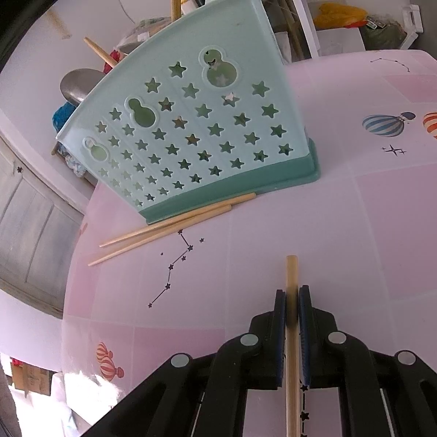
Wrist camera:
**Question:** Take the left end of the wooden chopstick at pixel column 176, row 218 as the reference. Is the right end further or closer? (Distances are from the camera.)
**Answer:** closer

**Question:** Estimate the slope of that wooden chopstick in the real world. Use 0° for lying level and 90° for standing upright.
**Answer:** 1 deg

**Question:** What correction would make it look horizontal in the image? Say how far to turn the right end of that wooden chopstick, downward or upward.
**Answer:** turn it down by 19 deg

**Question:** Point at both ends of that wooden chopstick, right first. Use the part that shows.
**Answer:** column 256, row 195 and column 100, row 247

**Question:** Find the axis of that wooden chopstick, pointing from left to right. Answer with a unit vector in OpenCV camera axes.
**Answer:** x=0.84, y=-0.22, z=-0.50

